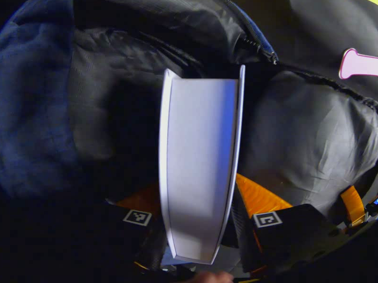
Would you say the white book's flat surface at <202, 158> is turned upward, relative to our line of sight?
No
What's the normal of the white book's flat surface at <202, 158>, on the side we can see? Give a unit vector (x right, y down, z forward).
(-0.15, 0.13, -0.98)
